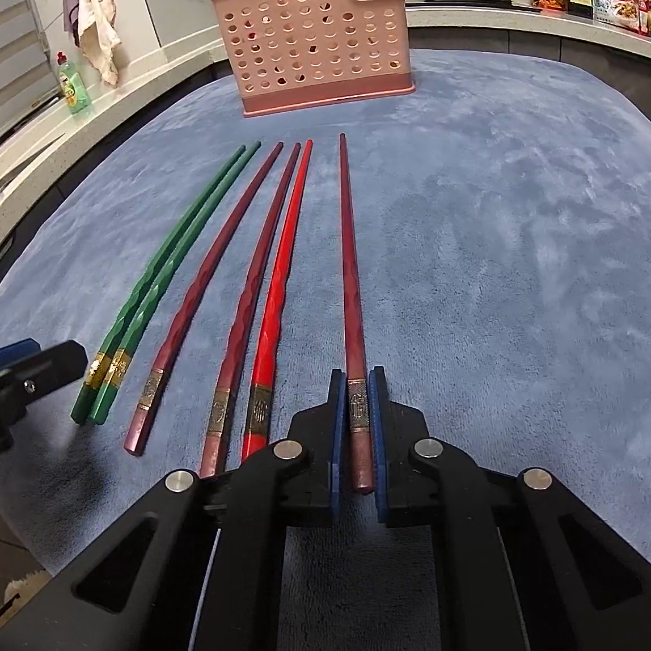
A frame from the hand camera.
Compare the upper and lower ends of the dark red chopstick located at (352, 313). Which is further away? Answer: Upper.
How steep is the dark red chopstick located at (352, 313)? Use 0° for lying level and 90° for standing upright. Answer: 1°.
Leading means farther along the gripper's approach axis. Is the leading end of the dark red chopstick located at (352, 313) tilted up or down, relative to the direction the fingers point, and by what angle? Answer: Up by 34°.
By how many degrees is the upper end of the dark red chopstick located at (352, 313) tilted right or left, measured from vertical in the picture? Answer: Left by 3°.
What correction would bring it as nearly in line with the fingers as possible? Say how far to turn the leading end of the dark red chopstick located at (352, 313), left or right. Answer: Turn it right by 4°.
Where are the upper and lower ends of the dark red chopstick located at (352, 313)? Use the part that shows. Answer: (342, 133) and (363, 493)
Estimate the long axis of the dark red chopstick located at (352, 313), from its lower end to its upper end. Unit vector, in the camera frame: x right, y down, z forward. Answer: [0.00, -0.81, 0.59]
